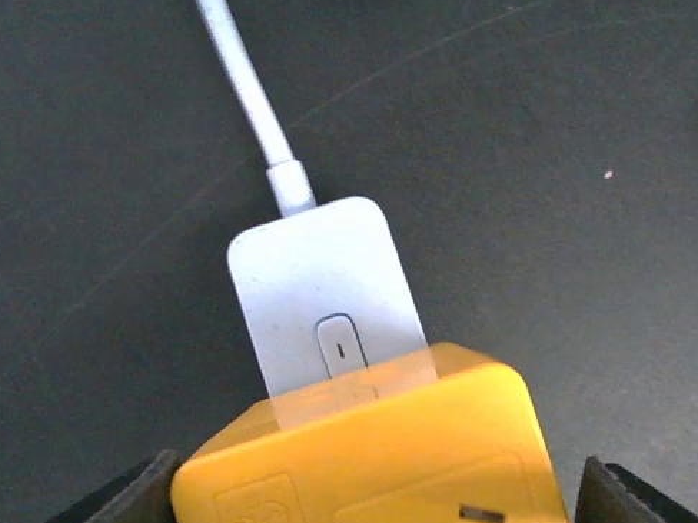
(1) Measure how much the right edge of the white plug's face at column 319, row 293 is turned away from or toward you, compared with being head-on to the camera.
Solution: Toward me by 7 degrees
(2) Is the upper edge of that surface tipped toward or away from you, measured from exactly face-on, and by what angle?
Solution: Away from me by 3 degrees
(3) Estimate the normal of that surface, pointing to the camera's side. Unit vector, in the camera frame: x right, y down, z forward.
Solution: (-0.07, -0.12, -0.99)
